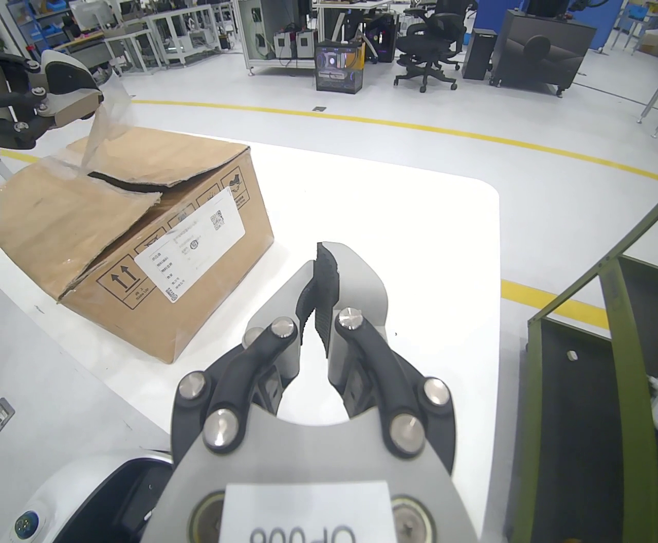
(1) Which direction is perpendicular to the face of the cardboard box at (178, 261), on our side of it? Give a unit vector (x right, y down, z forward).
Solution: [0.89, 0.33, -0.31]
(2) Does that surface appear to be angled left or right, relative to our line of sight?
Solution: right
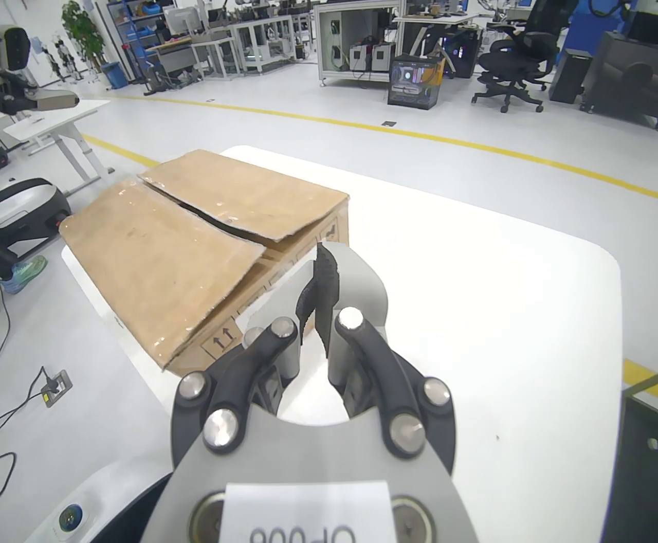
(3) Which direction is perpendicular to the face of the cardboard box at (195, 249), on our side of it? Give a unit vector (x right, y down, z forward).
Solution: [-0.07, -0.61, -0.79]
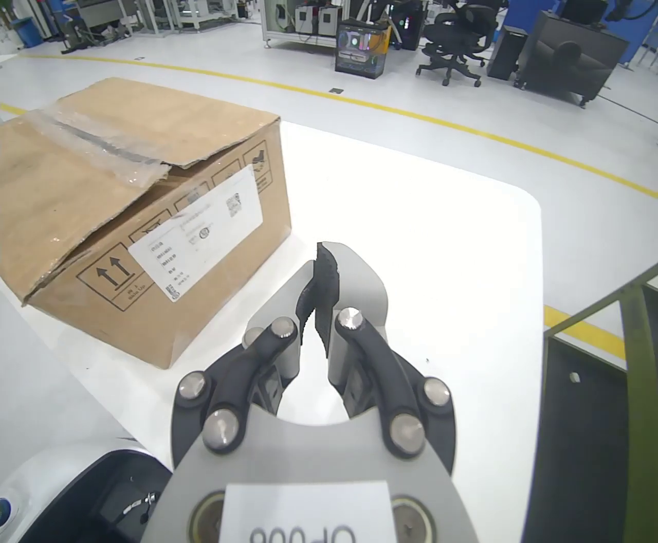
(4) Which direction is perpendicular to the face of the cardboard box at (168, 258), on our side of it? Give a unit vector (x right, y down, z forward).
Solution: [0.86, 0.43, -0.28]
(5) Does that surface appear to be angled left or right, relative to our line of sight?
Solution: right
